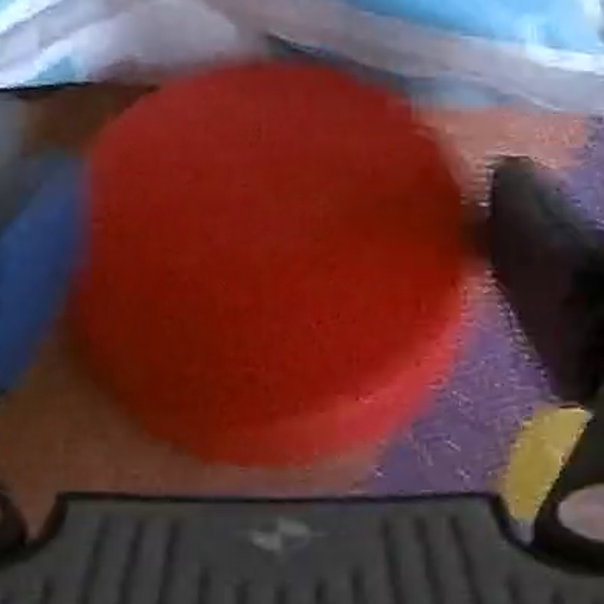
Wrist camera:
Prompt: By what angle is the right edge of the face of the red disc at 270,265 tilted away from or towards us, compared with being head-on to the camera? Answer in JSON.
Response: {"direction": "towards", "degrees": 3}

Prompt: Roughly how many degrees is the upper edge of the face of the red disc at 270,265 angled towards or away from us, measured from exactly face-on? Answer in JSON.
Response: {"direction": "away", "degrees": 26}

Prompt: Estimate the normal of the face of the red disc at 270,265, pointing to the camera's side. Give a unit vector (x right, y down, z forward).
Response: [-0.02, -0.40, -0.91]

